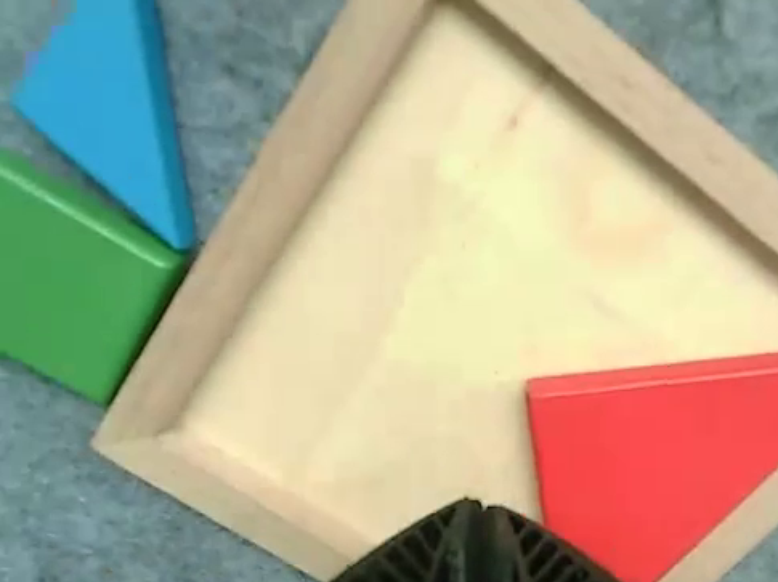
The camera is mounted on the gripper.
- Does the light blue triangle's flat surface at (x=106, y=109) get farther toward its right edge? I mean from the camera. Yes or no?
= No.
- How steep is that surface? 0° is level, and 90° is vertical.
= 3 deg.
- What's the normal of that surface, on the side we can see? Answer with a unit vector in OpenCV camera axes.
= (-0.17, 0.26, -0.95)
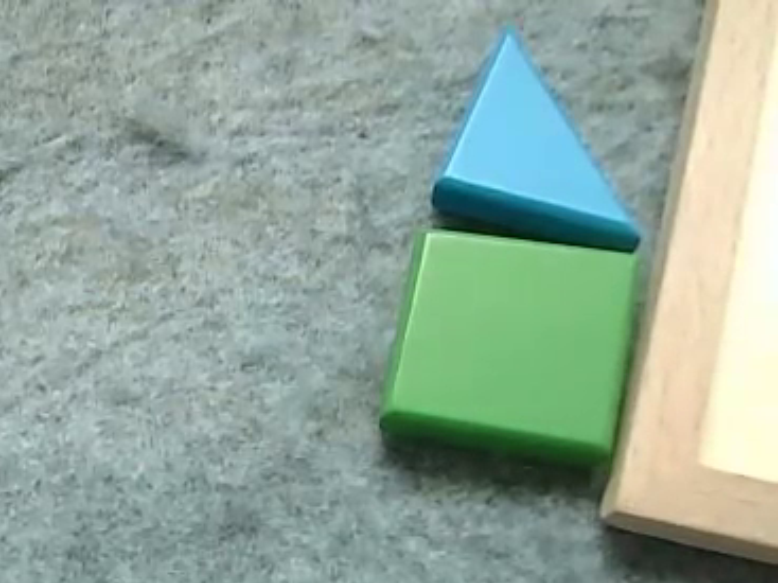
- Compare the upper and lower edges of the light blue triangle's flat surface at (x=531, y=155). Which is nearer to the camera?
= The lower edge.
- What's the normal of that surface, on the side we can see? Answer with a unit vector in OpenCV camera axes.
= (0.06, -0.46, -0.89)
